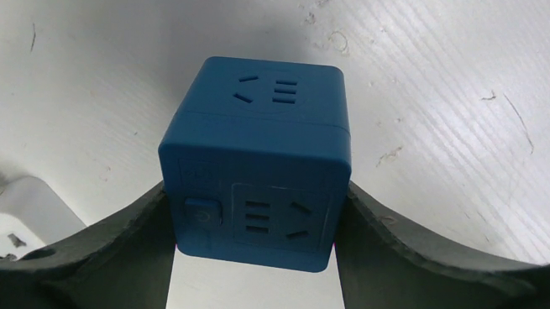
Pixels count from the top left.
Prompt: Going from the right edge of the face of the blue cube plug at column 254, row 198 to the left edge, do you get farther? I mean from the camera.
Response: yes

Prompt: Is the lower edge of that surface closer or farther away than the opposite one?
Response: farther away

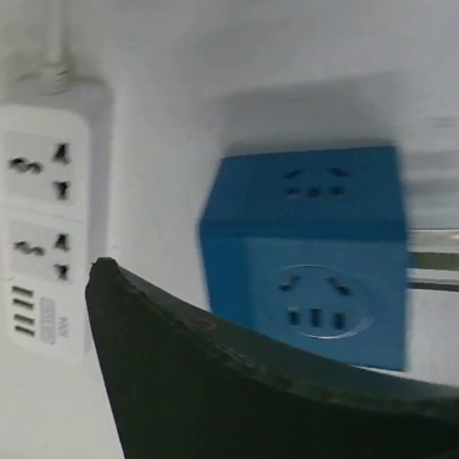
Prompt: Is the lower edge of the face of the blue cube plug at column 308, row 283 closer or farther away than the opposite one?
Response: farther away

